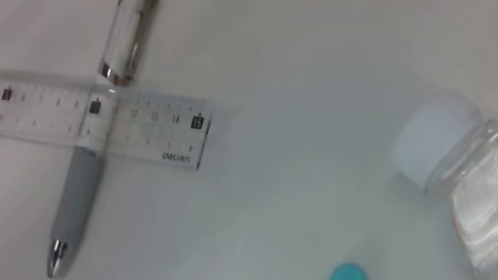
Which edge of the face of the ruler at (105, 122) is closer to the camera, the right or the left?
the right edge
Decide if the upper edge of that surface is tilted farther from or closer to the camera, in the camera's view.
farther from the camera
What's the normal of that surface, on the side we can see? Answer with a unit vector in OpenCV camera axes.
(-0.44, -0.31, -0.85)
